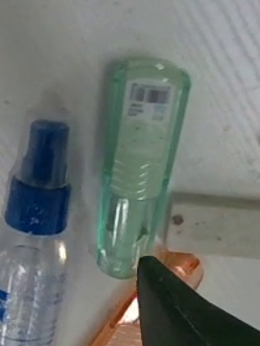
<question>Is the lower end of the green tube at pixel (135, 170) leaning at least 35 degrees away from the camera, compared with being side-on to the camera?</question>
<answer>No.</answer>
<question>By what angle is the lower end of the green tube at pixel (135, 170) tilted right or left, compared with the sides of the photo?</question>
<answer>Left by 9 degrees.</answer>
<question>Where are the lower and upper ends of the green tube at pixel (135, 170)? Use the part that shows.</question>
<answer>(118, 278) and (153, 59)</answer>
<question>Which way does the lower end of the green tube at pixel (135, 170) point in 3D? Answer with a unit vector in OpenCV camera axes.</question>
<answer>x=-0.14, y=0.92, z=0.36</answer>
